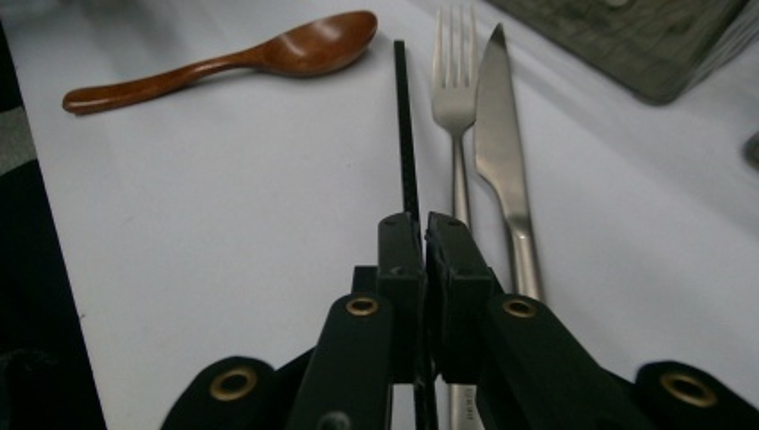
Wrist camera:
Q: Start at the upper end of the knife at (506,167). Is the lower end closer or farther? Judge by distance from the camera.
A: closer
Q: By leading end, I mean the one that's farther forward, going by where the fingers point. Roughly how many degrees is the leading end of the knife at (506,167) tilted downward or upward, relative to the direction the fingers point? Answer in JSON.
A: {"direction": "up", "degrees": 44}
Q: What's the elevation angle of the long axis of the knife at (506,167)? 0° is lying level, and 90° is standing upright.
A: 0°
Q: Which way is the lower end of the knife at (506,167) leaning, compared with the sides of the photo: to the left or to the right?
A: right
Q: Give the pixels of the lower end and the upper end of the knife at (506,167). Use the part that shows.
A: (528,299) and (483,29)
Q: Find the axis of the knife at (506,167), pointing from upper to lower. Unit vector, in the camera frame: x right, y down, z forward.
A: x=-0.02, y=0.88, z=-0.48
